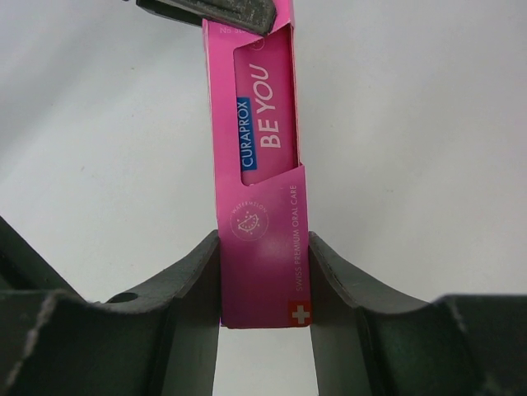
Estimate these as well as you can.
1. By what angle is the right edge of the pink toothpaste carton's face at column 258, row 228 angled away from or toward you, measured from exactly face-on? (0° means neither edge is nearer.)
0°
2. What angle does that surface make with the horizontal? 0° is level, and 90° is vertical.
5°
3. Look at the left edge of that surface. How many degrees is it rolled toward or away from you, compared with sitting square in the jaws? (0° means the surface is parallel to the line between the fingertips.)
toward me by 2°
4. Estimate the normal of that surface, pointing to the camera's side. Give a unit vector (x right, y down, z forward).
(0.02, -0.14, -0.99)
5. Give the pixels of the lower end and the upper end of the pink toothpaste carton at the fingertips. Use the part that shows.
column 267, row 329 and column 248, row 1
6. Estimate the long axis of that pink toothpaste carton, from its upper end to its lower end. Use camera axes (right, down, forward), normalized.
(0.06, 0.98, -0.17)
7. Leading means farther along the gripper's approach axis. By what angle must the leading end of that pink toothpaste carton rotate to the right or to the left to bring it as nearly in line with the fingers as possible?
turn it to the right by 4°
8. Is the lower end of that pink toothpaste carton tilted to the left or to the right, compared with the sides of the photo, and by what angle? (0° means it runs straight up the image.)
to the right by 3°
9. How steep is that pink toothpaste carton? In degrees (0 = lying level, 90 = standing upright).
1°
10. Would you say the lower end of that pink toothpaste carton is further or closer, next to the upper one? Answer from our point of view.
closer
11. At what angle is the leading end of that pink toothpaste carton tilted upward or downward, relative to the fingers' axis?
upward by 30°
